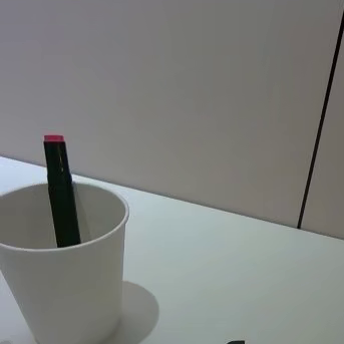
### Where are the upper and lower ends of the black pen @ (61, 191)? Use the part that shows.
(52, 135) and (69, 245)

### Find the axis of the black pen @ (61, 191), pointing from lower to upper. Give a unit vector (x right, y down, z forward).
(-0.07, -1.00, 0.00)

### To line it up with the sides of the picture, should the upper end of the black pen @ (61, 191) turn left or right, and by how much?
Turn it right by 9 deg.

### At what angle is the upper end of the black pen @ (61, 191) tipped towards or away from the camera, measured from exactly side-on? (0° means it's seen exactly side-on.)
Towards by 2 deg.

